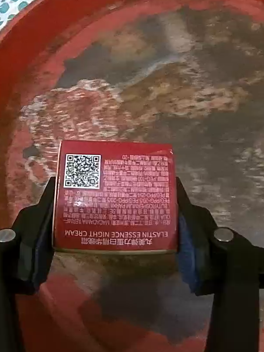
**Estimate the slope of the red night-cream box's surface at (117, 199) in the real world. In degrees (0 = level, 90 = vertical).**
9 deg

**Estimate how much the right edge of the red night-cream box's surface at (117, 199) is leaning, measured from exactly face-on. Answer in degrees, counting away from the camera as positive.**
2

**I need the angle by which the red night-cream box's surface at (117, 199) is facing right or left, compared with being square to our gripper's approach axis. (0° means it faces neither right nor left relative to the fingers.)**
Right by 1 deg

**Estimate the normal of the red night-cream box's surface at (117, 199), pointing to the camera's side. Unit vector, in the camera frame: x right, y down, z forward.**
(0.09, -0.21, -0.97)

